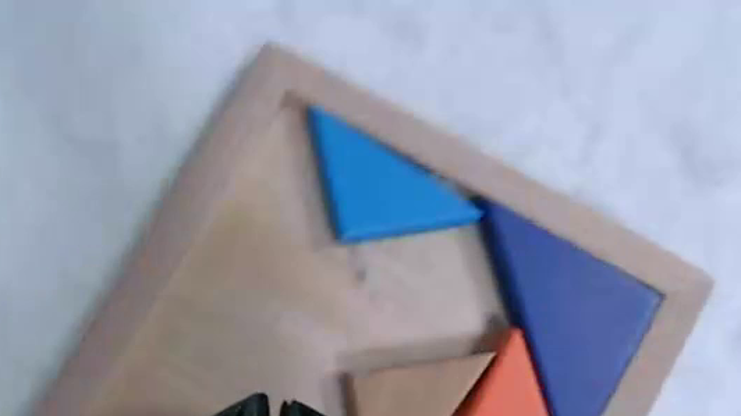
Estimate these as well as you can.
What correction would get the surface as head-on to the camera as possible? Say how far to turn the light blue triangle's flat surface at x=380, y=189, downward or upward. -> turn it 20° down
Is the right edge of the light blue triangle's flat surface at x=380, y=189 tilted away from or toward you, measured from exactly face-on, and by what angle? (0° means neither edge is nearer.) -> 8° away
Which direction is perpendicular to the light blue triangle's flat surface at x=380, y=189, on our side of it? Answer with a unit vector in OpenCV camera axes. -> (0.11, -0.32, -0.94)
